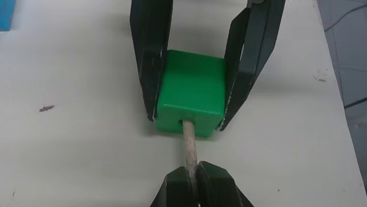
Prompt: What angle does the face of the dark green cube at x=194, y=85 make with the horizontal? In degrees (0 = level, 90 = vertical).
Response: 4 deg

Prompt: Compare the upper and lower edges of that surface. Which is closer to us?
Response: lower

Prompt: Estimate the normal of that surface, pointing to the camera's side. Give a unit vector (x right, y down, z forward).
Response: x=0.12, y=-0.50, z=-0.86

